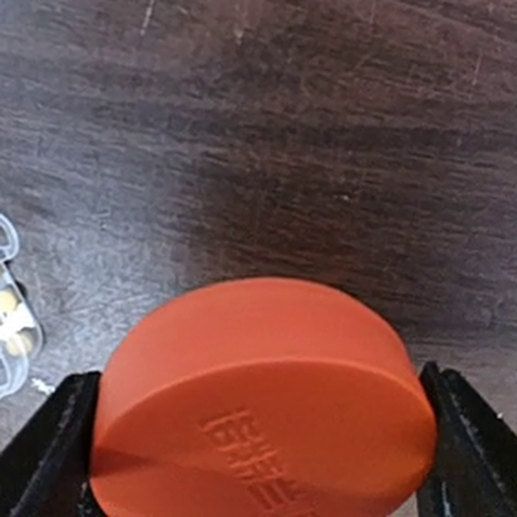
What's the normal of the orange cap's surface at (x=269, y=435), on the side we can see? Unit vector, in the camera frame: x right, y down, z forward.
(0.10, 0.51, -0.86)
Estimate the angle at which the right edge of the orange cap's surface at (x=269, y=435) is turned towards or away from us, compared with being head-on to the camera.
10 deg away from us
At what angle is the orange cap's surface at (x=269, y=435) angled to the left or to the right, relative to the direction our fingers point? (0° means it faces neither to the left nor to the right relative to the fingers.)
6 deg to the right
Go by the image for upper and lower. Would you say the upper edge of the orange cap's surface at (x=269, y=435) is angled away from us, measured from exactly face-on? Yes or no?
no
